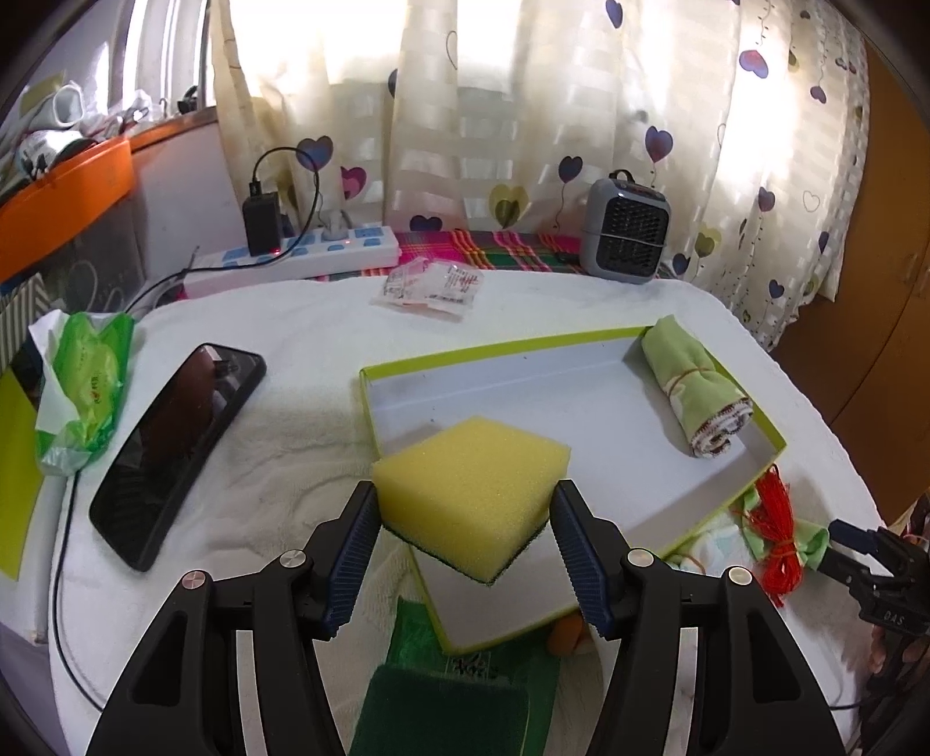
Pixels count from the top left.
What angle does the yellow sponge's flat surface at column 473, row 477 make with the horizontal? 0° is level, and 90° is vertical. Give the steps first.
Normal (right, down, forward): x=0.08, y=-0.91, z=-0.40
Up: x=0.11, y=-0.70, z=-0.70
Result: 21 degrees.

